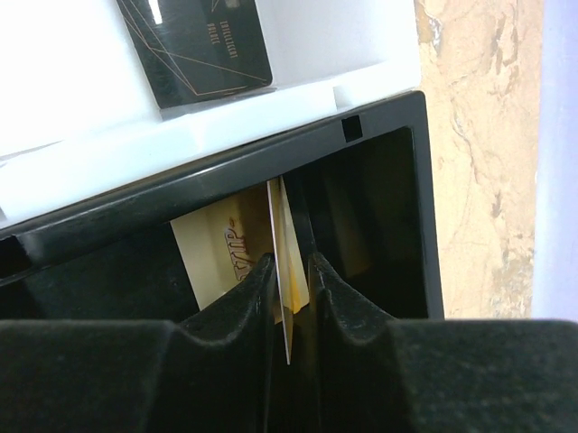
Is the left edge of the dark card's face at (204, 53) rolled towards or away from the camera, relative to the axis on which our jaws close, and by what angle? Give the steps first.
Normal (right, down, forward): x=0.49, y=0.17, z=-0.85
Line between the fingertips: x=1.00, y=-0.01, z=-0.02
Result: Towards by 31°.
